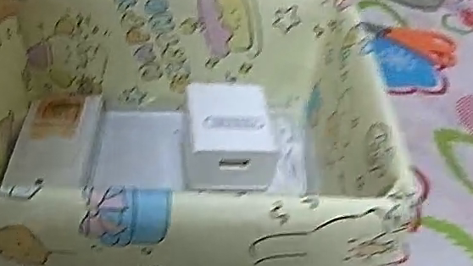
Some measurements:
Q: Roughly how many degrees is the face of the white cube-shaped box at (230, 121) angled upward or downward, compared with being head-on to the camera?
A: 46 deg up
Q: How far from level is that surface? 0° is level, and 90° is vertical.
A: 5 deg
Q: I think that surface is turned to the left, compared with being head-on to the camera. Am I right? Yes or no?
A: No
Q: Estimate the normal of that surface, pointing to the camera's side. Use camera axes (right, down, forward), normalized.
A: (0.14, -0.69, -0.71)
